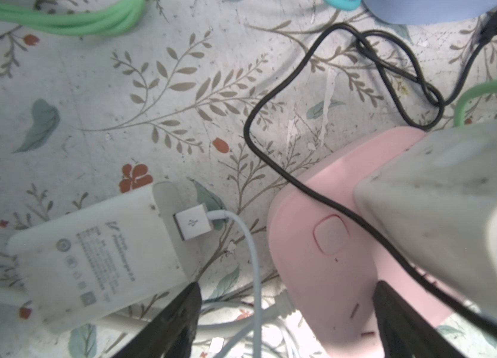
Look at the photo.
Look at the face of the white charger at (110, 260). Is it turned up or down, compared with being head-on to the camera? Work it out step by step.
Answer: Normal (right, down, forward): [-0.05, 0.09, -1.00]
Result: Down
